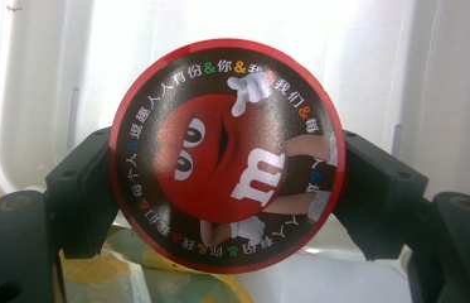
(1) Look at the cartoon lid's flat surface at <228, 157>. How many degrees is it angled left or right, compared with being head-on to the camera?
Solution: 0 deg
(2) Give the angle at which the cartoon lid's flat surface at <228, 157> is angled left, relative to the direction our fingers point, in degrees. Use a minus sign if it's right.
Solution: 5
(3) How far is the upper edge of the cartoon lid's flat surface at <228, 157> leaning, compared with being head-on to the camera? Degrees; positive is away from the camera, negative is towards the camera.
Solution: -11
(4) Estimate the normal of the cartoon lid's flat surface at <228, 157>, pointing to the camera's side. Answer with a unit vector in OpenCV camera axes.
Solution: [0.02, 0.17, -0.99]
